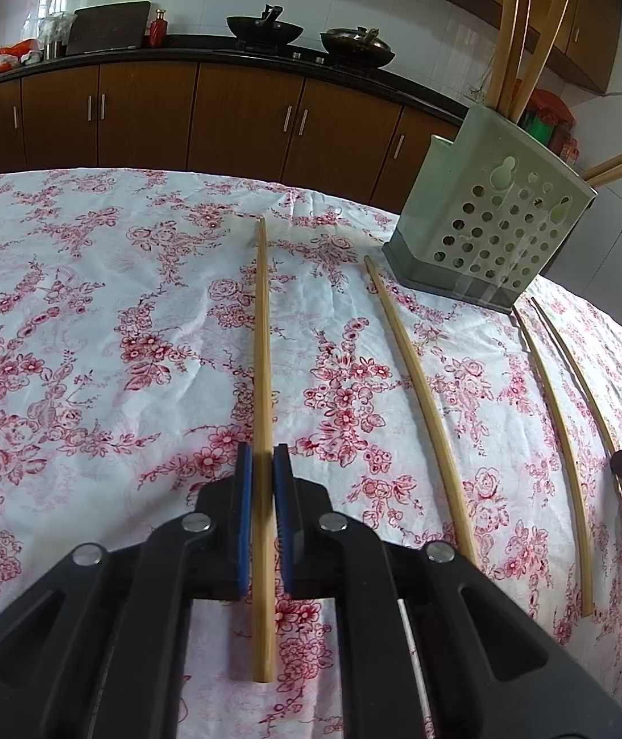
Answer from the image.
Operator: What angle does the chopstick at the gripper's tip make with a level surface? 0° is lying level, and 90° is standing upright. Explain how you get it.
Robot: Ends: upper x=260, y=218; lower x=263, y=683
Axis, lower to upper (right, down, forward): [-0.09, -0.78, 0.62]
Up: [0.29, -0.61, -0.73]
Result: 0 degrees.
